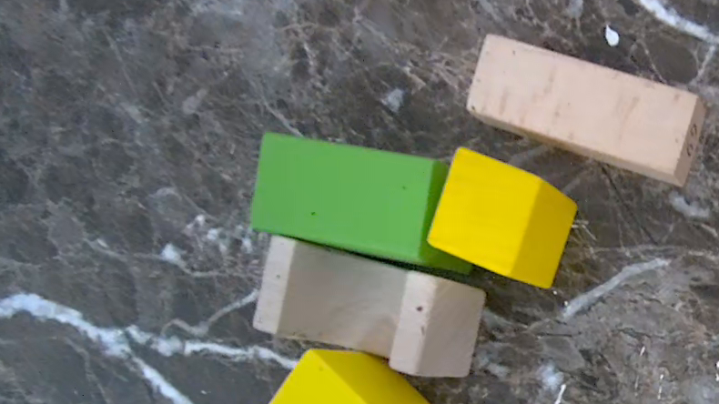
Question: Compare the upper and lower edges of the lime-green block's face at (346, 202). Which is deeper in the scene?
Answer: upper

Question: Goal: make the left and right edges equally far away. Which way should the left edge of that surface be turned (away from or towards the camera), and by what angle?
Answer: turn it towards the camera by 40°

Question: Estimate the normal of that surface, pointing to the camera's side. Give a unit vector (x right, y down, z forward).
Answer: [-0.62, -0.20, -0.76]

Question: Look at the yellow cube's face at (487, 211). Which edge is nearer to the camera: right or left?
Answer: right

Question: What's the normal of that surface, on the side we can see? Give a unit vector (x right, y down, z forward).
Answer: [-0.62, -0.21, -0.75]

